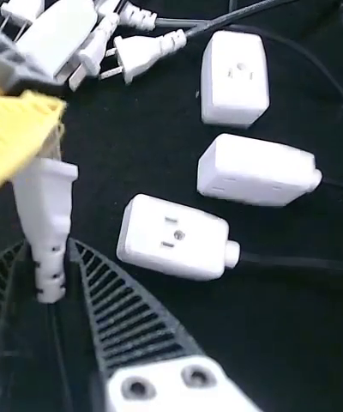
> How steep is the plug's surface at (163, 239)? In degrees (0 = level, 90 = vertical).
3 deg
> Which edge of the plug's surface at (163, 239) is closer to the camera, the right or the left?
left
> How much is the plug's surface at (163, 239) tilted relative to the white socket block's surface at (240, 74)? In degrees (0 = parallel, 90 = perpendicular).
7 deg
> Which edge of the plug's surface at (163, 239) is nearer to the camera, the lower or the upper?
lower
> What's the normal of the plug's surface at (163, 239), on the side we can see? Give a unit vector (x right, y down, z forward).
[0.32, -0.25, -0.91]
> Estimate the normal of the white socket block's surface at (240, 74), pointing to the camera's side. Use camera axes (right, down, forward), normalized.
[0.21, -0.30, -0.93]
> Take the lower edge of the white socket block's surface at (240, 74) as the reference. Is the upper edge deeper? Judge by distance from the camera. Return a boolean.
true
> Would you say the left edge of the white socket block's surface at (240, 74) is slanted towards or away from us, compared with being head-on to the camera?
towards
